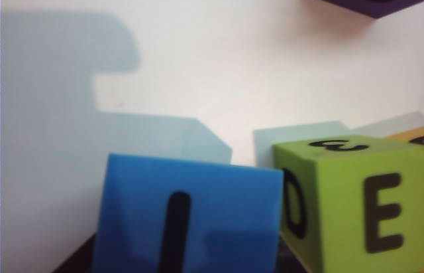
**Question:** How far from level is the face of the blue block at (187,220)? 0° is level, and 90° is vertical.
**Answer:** 15°.

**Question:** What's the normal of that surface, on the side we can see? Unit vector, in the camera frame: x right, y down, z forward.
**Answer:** x=-0.01, y=-0.11, z=-0.99

